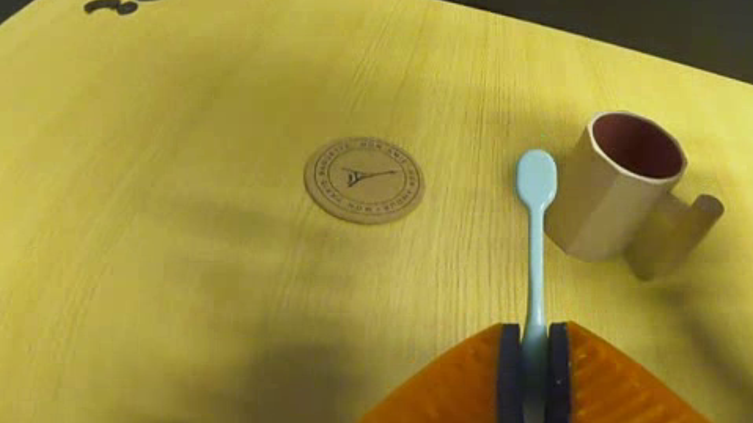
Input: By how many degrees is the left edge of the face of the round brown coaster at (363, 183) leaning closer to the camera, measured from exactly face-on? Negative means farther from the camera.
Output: 7
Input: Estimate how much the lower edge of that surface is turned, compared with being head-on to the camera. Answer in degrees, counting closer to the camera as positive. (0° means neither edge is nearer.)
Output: 40
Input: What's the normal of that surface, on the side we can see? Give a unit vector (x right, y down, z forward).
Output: x=0.10, y=-0.59, z=-0.80
